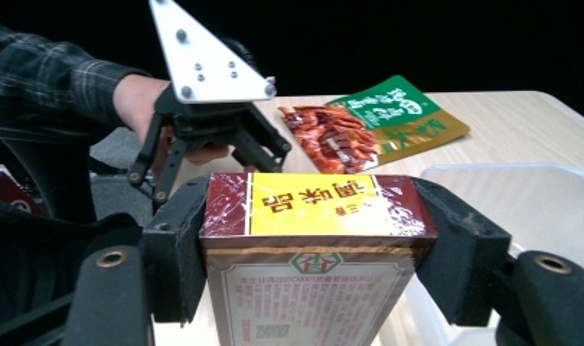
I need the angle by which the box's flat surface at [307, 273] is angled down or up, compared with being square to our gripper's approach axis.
Down by 19°.

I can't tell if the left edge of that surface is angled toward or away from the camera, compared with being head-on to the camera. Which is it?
Toward.

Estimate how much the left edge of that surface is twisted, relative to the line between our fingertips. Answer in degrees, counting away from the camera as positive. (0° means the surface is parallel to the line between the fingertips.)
-4

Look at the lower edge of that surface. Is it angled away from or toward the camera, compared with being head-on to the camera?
Away.

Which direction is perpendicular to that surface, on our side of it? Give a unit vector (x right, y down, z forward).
[0.11, 0.59, -0.80]

